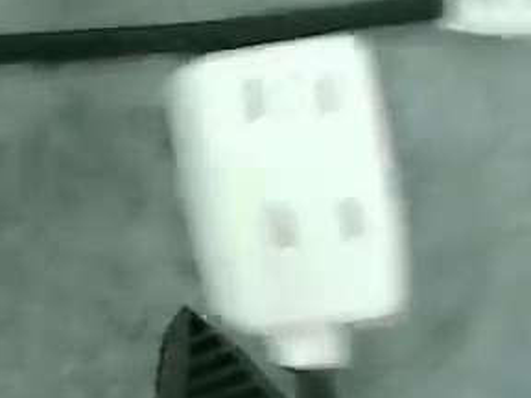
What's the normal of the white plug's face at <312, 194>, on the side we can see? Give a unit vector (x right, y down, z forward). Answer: x=0.31, y=-0.07, z=-0.95
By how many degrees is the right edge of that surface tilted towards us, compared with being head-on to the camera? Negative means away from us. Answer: -21
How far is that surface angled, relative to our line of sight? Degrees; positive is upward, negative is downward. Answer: 4
